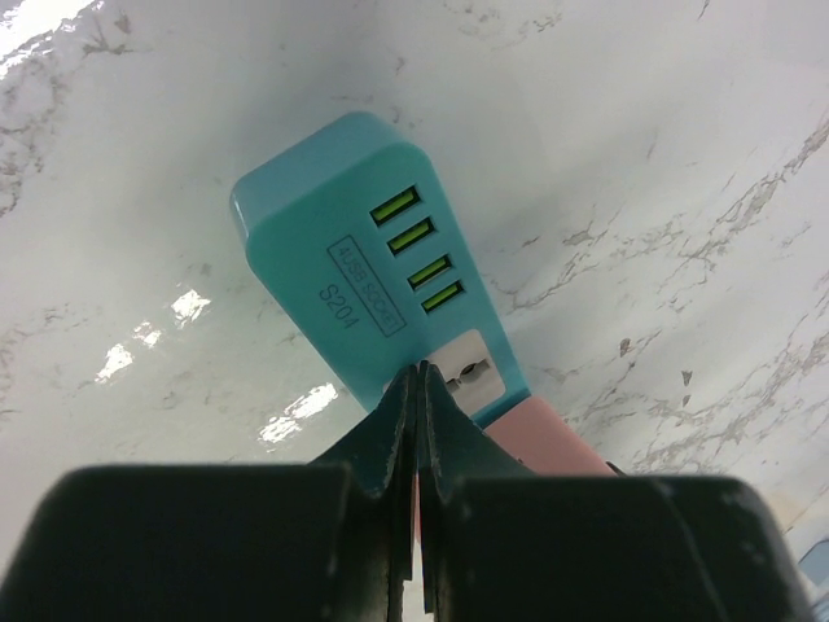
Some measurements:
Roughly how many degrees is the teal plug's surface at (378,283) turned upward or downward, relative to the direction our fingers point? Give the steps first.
Normal (right, down, forward): [0.34, 0.50, -0.80]
Fingers: [0.01, -0.77, 0.64]
Result: upward by 18°

